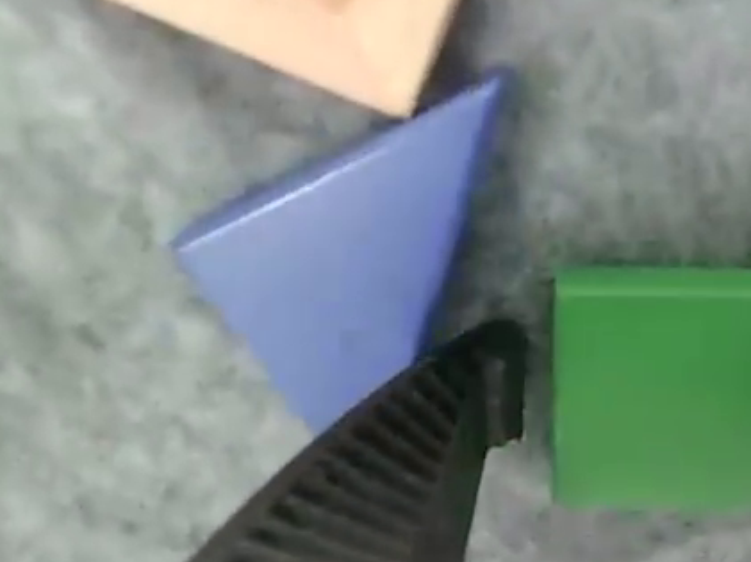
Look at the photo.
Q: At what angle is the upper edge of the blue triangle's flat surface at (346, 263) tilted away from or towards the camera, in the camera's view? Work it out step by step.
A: Normal (right, down, forward): (-0.16, 0.50, -0.85)
Result: 29 degrees towards the camera
